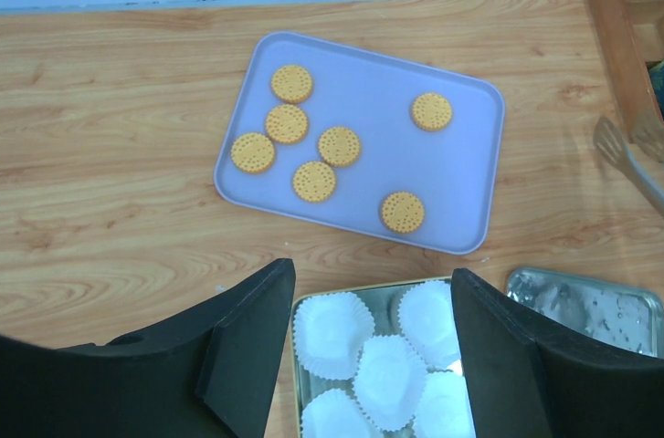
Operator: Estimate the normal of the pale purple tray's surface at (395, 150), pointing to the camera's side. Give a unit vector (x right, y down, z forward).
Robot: x=-0.01, y=-0.24, z=-0.97
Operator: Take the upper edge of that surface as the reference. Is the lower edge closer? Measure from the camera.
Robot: yes
